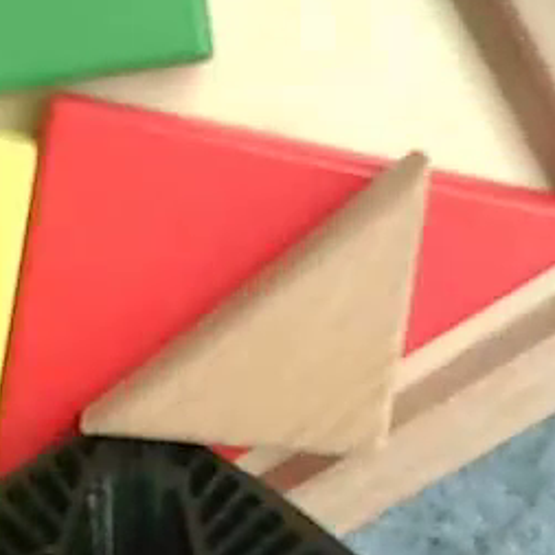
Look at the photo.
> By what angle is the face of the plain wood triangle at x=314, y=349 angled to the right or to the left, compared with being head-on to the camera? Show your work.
Normal (right, down, forward): (0.15, 0.33, -0.93)
Result: right by 12°
